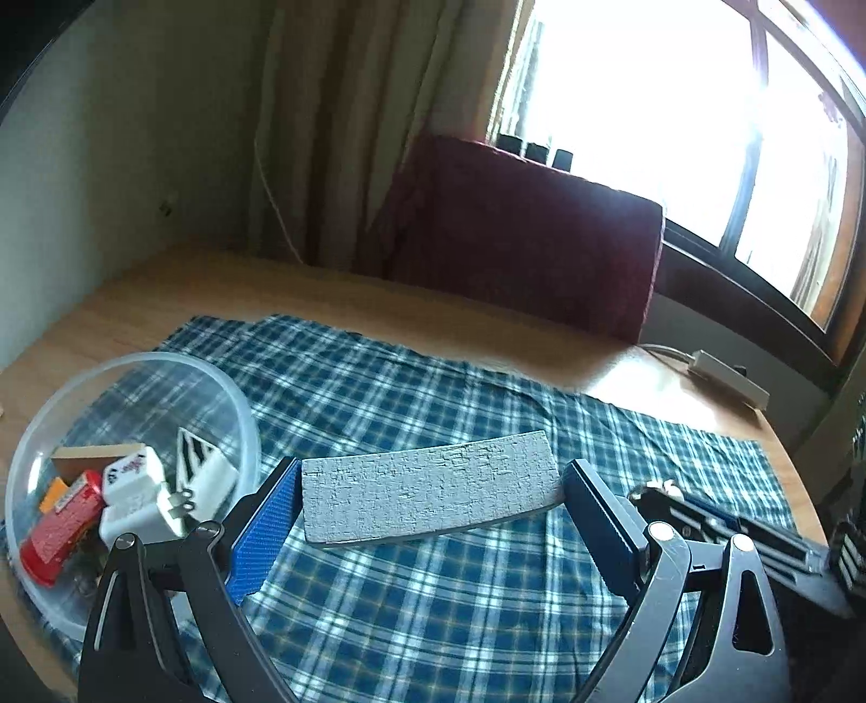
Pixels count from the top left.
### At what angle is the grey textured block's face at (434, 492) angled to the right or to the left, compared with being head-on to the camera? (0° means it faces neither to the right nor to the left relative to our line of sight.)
2 degrees right

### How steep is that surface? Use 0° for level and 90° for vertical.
16 degrees

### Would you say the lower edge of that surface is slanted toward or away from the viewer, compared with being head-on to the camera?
toward

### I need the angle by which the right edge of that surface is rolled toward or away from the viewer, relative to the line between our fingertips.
1 degree away

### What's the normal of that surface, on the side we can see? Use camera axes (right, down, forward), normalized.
x=0.03, y=-0.68, z=-0.73

